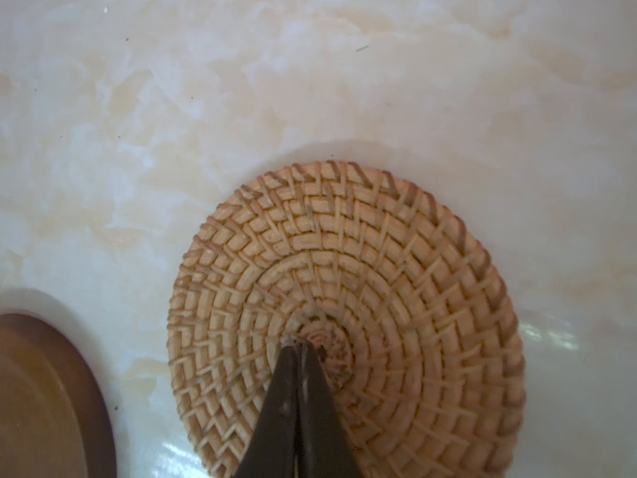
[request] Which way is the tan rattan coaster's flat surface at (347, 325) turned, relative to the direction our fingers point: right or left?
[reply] left
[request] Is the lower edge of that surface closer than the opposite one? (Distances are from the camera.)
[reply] no
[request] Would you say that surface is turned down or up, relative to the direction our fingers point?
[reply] up
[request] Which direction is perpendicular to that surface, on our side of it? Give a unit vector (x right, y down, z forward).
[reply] [-0.18, 0.10, -0.98]
